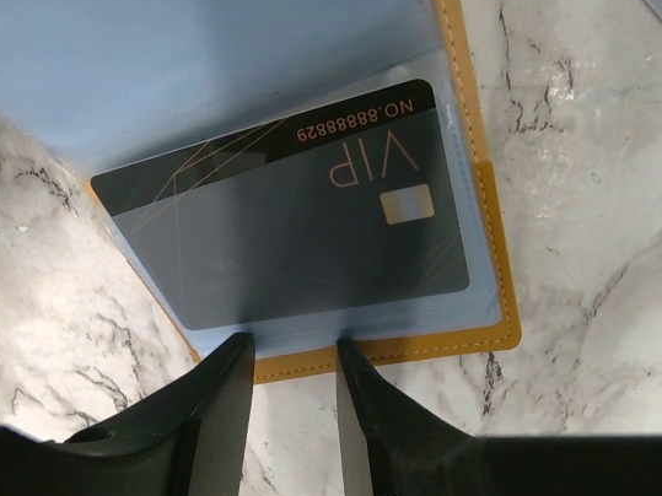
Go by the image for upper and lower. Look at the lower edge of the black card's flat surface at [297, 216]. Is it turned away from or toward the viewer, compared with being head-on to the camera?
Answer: away
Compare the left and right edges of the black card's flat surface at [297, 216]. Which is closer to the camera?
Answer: right
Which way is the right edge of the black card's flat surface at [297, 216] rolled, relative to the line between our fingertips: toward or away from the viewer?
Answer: toward
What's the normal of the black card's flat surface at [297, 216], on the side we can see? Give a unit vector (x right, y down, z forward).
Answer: (-0.11, 0.45, -0.88)
